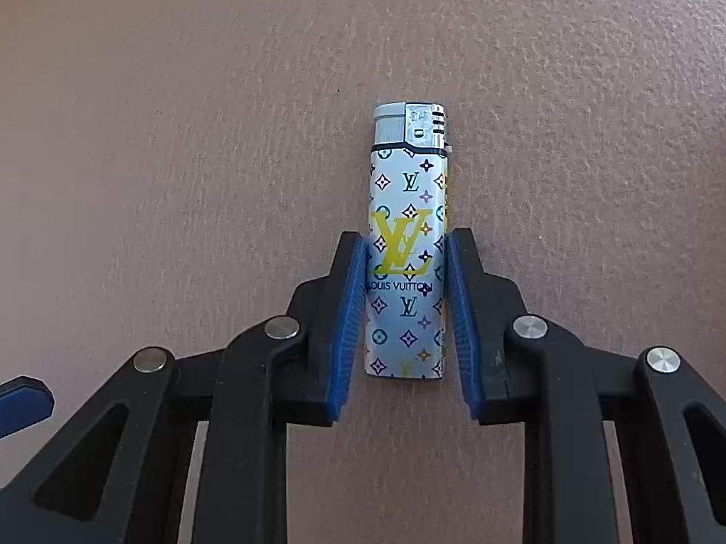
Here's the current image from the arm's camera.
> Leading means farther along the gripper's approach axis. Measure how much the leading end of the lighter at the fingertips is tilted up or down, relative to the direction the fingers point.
58 deg up
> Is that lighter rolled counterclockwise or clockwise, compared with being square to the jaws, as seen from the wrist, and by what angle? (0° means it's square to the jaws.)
3 deg clockwise
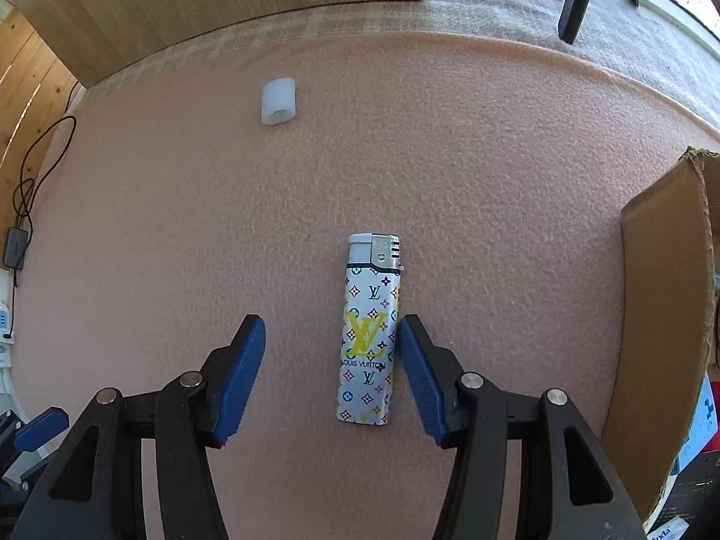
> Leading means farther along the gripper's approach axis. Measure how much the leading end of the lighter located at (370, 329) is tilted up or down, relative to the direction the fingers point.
66 deg up
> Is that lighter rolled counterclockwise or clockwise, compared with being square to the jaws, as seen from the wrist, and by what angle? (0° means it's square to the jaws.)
4 deg clockwise
